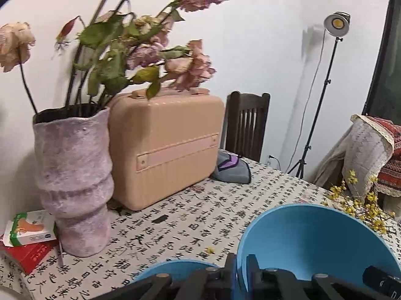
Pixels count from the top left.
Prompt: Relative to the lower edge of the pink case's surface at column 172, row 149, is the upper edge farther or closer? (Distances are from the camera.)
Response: closer

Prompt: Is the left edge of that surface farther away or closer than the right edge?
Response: closer

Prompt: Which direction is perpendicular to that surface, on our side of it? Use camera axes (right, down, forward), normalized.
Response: x=0.76, y=0.30, z=-0.58

